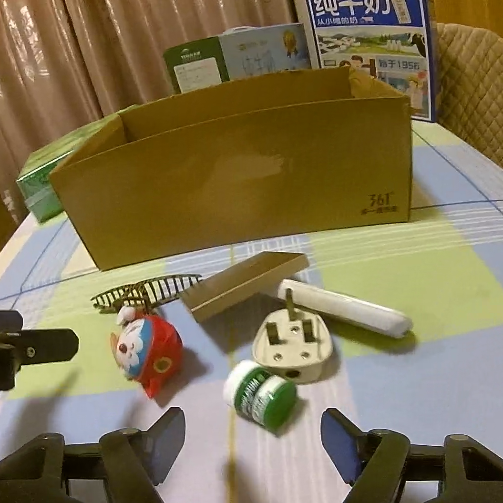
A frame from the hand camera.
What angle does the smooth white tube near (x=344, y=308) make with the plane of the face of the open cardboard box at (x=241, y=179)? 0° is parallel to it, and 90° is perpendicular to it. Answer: 32 degrees
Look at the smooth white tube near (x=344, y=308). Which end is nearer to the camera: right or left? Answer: right
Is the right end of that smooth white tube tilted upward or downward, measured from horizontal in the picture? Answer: down
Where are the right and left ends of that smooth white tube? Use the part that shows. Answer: (x=410, y=331) and (x=277, y=286)
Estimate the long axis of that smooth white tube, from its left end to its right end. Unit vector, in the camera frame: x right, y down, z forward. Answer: (0.84, 0.22, -0.50)
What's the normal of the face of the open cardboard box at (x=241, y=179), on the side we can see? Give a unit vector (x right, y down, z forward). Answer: (-0.01, 0.61, -0.79)
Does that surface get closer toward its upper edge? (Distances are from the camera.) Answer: yes
